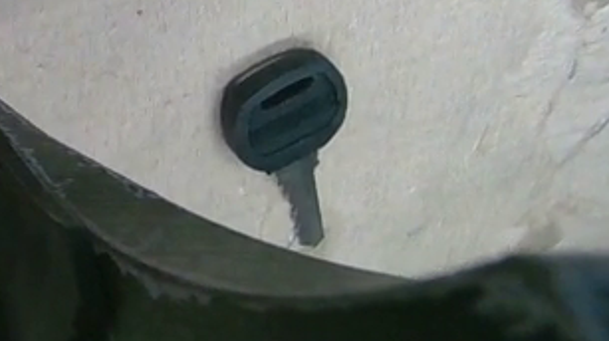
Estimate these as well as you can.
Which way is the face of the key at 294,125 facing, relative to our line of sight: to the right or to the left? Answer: to the right
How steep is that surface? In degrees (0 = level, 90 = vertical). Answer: 2°
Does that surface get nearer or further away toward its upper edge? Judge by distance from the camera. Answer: nearer
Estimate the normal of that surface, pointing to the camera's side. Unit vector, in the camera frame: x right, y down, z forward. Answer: (0.59, 0.57, -0.58)
